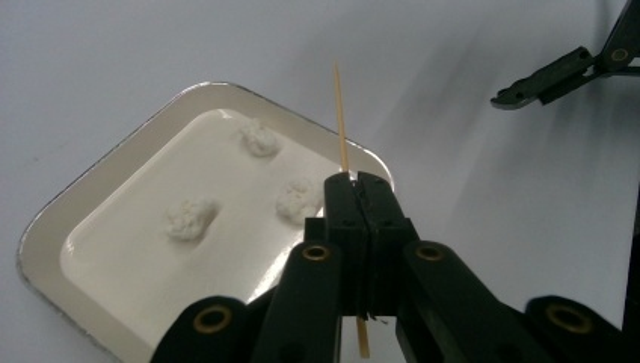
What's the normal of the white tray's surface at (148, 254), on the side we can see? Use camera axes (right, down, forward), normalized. (0.03, -0.50, -0.86)
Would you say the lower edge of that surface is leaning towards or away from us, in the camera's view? towards
